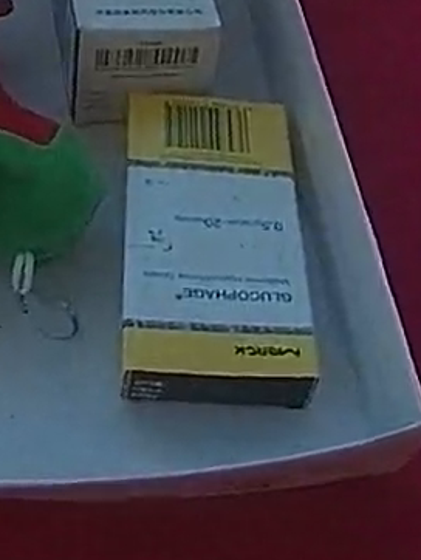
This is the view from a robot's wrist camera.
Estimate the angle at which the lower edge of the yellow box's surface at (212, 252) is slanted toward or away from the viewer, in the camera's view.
33 degrees toward

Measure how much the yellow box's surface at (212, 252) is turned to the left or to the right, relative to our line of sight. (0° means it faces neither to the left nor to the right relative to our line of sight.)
9 degrees right

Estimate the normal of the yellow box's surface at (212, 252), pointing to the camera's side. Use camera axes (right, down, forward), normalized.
[0.13, -0.52, -0.84]

